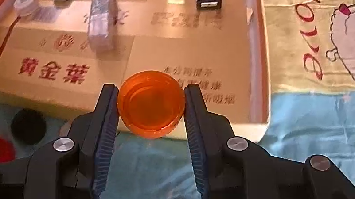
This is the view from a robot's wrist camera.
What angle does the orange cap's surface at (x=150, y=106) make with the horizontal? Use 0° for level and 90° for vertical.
28°
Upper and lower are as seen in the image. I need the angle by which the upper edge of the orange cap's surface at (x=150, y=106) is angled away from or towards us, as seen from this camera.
0°
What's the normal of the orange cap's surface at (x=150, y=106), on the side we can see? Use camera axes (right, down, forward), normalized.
(-0.05, -0.02, -1.00)
